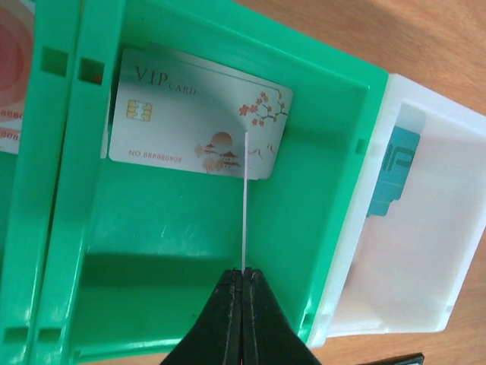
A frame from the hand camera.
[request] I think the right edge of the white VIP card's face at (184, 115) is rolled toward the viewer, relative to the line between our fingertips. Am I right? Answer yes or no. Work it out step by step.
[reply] Normal (right, down, forward): x=0.38, y=0.28, z=-0.88
Line between the fingertips: x=1.00, y=0.01, z=-0.01
Result: No.
